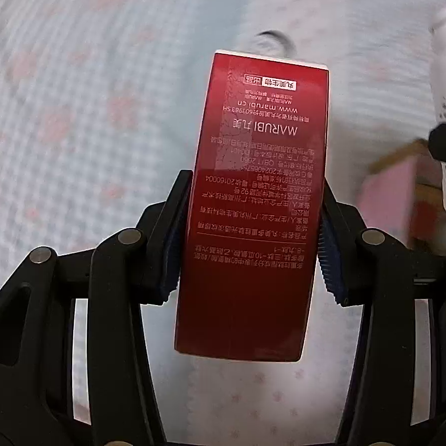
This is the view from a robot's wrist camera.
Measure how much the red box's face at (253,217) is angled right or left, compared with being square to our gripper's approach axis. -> 5 degrees right
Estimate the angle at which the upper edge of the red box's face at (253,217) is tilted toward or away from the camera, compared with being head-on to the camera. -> 6 degrees toward the camera
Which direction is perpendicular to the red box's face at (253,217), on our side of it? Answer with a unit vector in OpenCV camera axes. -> (0.00, 0.12, -0.99)
